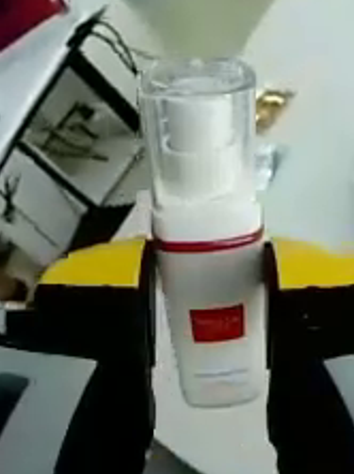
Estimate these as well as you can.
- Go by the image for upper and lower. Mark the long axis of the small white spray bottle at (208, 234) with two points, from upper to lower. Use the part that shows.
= (193, 60) and (224, 405)
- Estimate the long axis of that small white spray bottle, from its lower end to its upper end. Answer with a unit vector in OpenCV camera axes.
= [-0.10, -0.84, -0.54]
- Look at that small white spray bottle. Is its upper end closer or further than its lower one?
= closer
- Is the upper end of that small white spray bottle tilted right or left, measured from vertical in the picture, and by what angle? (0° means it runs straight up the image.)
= 5 deg left
